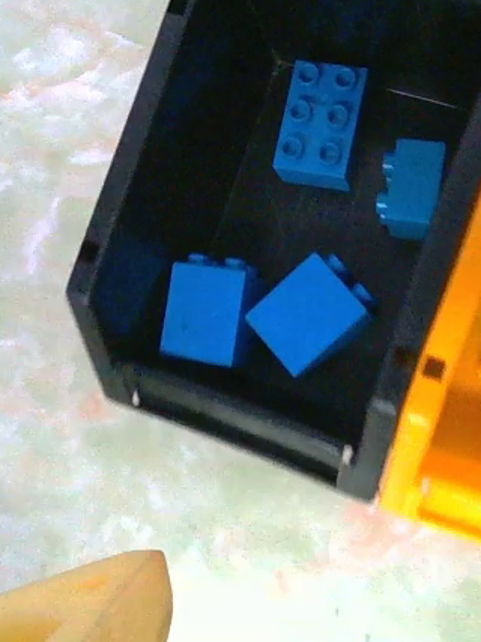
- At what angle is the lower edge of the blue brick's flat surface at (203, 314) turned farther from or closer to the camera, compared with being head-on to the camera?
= Closer by 6 degrees.
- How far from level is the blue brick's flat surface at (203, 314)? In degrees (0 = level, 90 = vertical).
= 1 degree.
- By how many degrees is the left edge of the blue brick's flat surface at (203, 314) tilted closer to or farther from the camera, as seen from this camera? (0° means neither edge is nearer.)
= Farther by 22 degrees.
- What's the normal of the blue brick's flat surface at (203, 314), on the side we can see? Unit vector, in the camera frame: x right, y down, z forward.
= x=-0.31, y=-0.09, z=-0.94
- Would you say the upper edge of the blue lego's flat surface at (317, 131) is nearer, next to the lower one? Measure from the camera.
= No.
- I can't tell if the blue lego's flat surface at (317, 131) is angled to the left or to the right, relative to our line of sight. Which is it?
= Left.
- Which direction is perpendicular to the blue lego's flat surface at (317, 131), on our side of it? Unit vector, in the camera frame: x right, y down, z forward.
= x=-0.33, y=-0.08, z=-0.94
